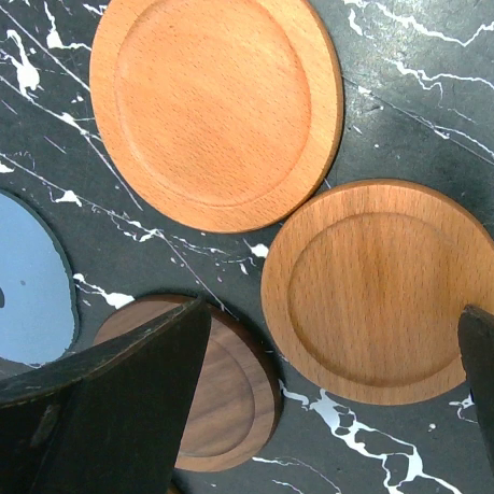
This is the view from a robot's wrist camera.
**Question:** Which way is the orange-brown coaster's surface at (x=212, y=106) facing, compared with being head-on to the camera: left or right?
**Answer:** left

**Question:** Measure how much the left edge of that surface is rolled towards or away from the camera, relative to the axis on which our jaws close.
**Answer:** away by 9°

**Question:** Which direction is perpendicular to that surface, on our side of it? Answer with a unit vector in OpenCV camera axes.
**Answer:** x=-0.35, y=0.29, z=-0.89

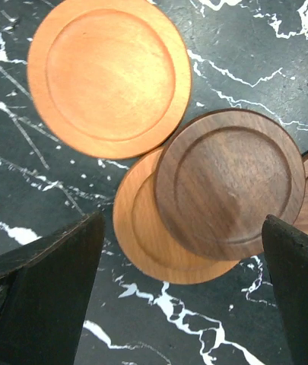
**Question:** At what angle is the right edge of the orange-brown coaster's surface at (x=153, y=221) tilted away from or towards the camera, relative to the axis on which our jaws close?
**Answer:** away by 7°

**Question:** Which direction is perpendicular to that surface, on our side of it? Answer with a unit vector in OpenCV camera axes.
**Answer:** x=0.02, y=0.15, z=-0.99

